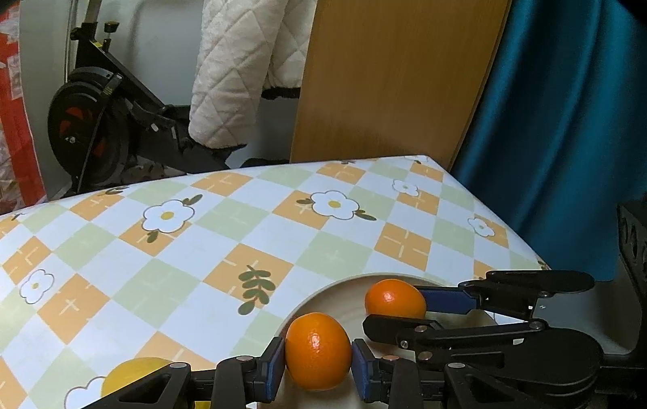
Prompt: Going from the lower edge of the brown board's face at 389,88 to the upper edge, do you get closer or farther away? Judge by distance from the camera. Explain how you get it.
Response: Normal (right, down, forward): [-0.07, 0.56, -0.82]
Result: closer

